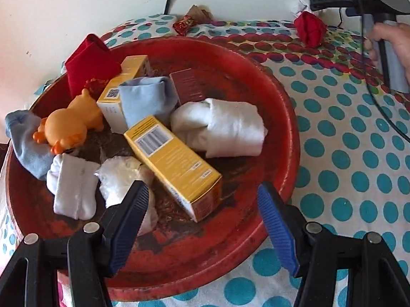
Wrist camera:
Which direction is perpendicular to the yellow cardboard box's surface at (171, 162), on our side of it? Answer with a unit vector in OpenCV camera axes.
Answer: [-0.08, -0.53, -0.85]
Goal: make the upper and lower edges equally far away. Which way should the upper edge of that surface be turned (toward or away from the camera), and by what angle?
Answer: Turn it 30 deg toward the camera.
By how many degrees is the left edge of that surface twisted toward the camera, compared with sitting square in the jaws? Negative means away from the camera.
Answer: -6
